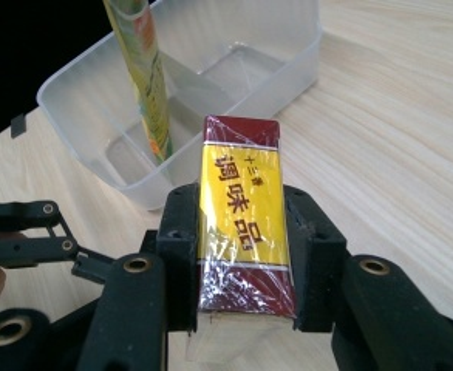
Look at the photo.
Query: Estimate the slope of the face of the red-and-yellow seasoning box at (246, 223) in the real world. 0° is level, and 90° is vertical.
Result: 22 degrees.
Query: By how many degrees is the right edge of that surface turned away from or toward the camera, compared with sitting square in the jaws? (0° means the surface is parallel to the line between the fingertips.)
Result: Away by 3 degrees.
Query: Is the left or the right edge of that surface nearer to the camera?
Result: Left.
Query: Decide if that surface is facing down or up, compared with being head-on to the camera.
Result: Up.
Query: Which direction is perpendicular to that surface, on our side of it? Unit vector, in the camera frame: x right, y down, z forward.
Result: (0.12, -0.53, -0.84)
